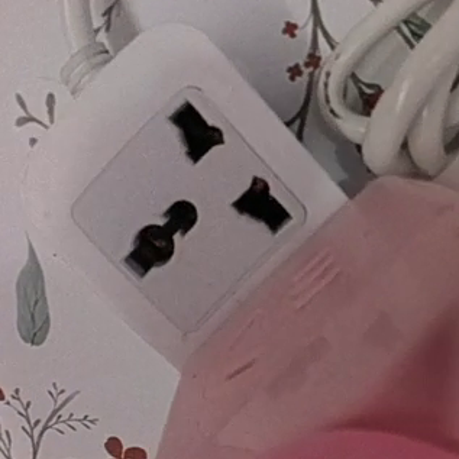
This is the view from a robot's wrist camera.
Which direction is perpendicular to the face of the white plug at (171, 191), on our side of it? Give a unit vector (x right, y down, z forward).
[-0.06, 0.20, -0.98]
